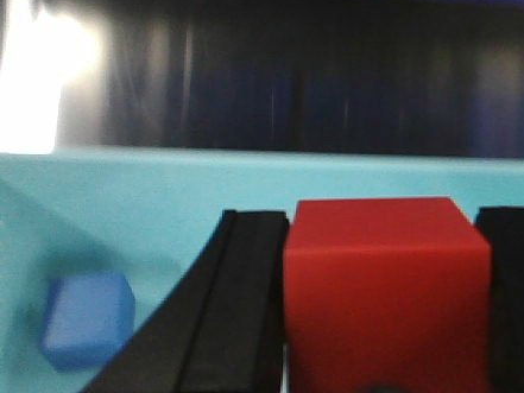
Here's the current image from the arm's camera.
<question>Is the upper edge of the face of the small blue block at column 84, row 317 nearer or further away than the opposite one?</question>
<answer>further away</answer>
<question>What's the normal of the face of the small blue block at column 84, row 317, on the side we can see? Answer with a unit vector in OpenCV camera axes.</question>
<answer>x=-0.04, y=-0.48, z=-0.88</answer>
